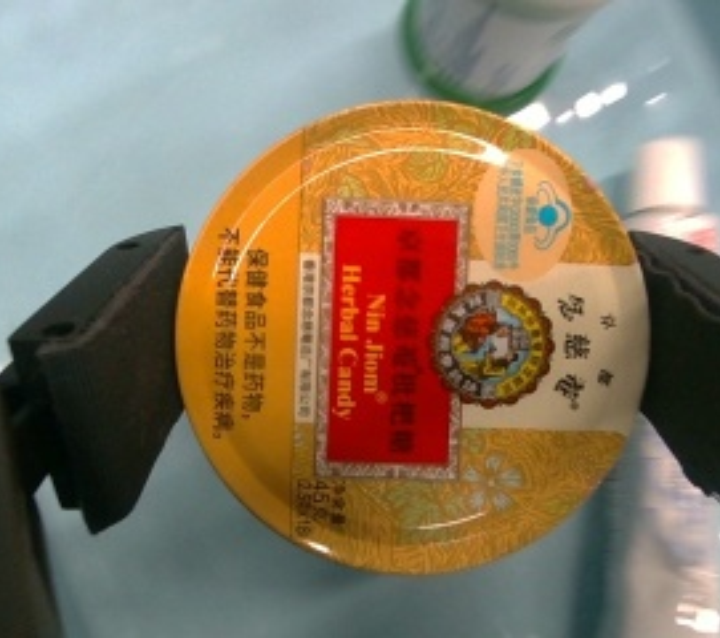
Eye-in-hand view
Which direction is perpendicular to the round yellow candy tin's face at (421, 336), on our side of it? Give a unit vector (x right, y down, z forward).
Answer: (0.01, 0.02, -1.00)
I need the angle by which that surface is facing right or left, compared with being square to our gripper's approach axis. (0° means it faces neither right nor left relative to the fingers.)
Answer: Right by 1°.
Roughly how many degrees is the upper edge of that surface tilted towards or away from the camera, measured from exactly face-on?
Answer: Towards the camera by 3°.
